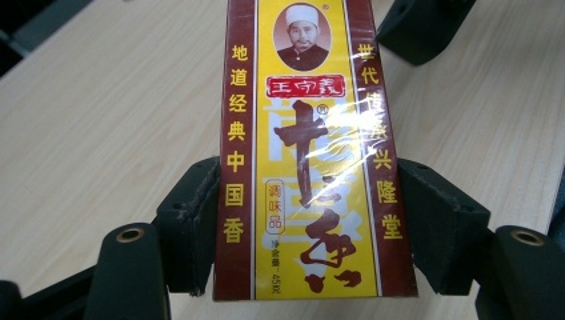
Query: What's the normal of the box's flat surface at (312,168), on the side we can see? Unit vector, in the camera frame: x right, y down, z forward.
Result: x=-0.01, y=-0.33, z=-0.94
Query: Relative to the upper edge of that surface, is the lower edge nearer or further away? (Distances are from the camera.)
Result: Nearer.
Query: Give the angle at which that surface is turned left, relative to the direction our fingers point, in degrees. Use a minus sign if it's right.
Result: 0
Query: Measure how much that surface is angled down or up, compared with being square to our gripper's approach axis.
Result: Up by 38 degrees.
